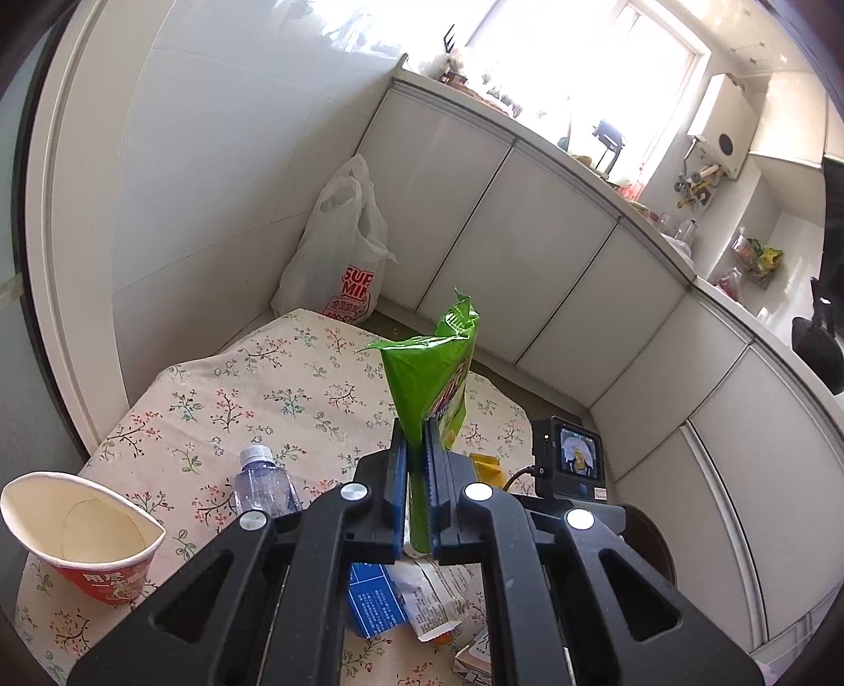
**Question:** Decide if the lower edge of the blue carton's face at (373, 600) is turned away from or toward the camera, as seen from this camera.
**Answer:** toward

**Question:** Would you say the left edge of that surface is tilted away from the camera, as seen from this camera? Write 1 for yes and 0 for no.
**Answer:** 0

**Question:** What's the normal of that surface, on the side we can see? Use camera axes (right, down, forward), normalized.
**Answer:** [0.47, -0.74, -0.48]

